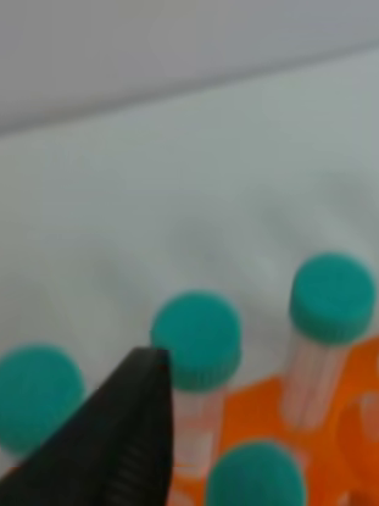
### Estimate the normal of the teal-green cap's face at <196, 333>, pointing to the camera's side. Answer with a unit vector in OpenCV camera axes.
(0.00, -0.58, -0.81)

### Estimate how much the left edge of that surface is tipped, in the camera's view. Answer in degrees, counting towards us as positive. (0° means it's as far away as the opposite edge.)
0

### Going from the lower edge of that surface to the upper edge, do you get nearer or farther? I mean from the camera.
Farther.

